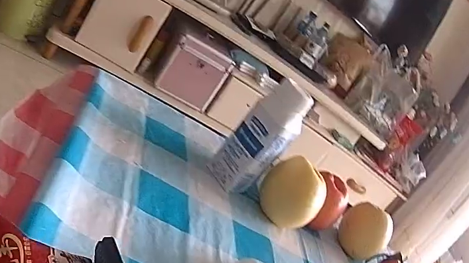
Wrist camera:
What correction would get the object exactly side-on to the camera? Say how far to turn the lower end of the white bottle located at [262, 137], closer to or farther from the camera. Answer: turn it 13° closer to the camera
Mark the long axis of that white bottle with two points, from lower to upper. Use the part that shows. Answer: [219, 185] and [301, 88]
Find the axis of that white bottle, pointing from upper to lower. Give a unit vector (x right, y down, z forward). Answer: (-0.63, 0.73, 0.26)
